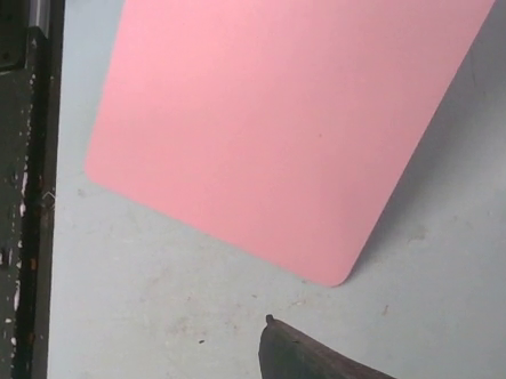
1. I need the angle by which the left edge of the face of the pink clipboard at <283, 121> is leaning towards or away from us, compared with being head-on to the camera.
11 degrees away from us
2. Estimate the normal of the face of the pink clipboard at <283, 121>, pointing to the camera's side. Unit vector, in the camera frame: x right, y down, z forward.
x=-0.24, y=0.16, z=-0.96
